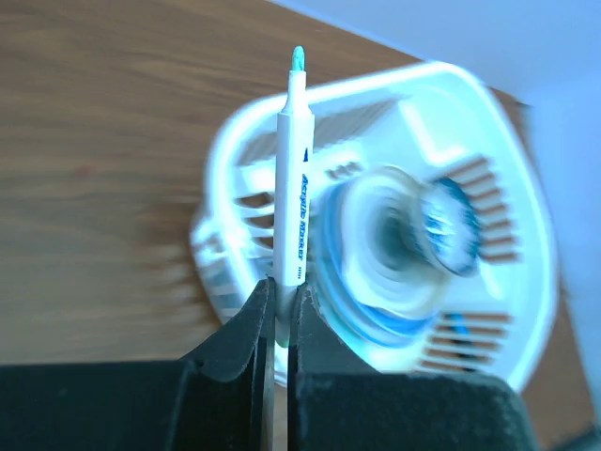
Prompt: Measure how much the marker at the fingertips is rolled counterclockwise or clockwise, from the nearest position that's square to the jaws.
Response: 3° CW

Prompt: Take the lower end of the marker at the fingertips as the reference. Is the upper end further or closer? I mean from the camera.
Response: closer

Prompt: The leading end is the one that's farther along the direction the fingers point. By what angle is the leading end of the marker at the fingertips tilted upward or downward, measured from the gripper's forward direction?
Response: 58° up

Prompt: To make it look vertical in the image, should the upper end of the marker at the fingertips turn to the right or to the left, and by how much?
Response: turn it 3° left

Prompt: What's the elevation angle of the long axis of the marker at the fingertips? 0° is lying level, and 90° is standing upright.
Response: 29°

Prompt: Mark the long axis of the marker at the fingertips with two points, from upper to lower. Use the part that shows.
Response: <299, 46> and <285, 346>

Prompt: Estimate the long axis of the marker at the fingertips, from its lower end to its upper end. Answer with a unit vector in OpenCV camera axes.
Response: x=0.05, y=-0.96, z=-0.27

